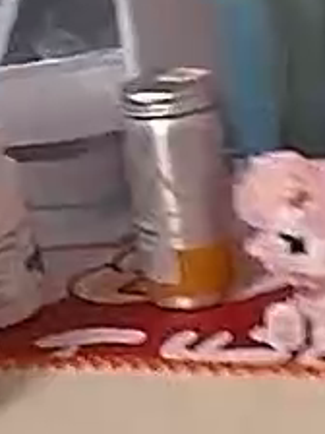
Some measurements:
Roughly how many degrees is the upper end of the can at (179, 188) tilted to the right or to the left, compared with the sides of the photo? Left by 5°
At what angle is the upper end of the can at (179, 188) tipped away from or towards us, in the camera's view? Towards by 19°
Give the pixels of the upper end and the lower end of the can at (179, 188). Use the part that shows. (169, 69) and (192, 308)
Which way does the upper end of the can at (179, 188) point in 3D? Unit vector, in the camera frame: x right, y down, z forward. x=-0.12, y=-0.93, z=-0.34
